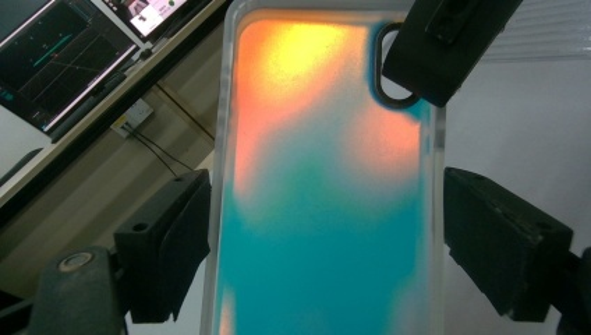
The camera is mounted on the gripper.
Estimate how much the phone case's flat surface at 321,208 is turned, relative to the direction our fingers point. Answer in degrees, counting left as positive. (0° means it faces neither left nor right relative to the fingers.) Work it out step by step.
Normal (right, down, forward): x=-0.05, y=-0.23, z=-0.97
Fingers: x=0.00, y=-0.30, z=0.95
Result: 3

